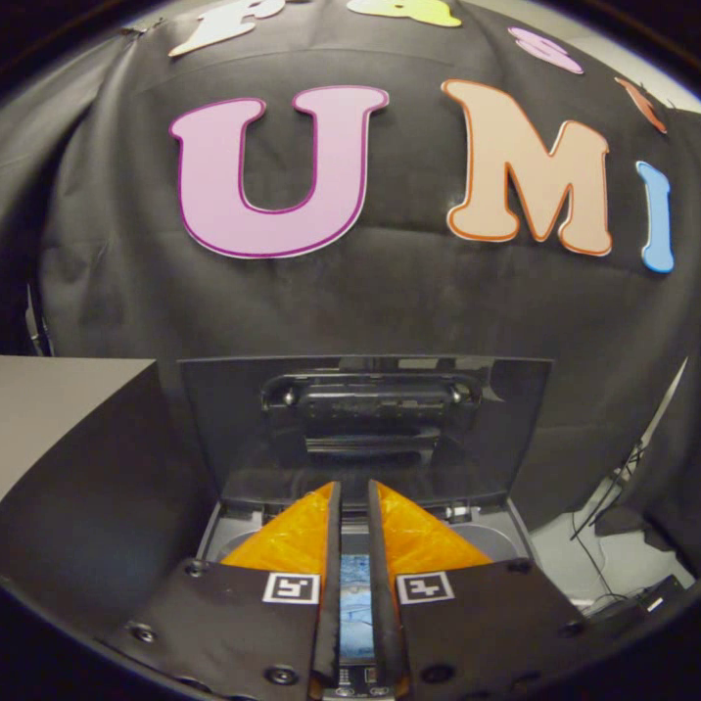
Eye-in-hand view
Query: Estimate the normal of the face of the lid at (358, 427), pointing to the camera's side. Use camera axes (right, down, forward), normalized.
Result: [-0.01, 0.35, -0.94]
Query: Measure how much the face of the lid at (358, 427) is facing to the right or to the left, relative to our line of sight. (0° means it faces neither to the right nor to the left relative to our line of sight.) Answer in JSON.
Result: {"direction": "right", "degrees": 1}
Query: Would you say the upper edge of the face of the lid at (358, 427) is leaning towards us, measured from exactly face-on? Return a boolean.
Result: True
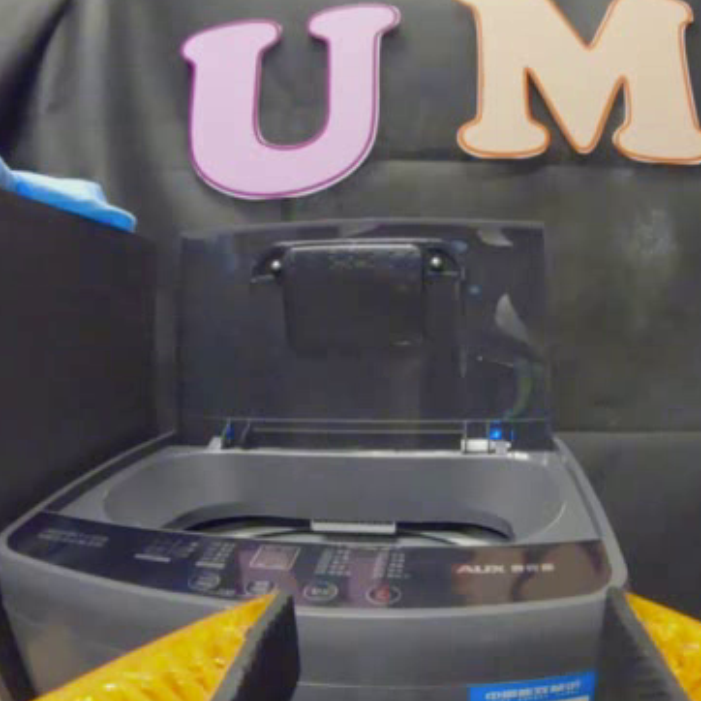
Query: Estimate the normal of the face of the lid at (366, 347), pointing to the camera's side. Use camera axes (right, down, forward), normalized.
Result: [-0.17, 0.01, -0.98]
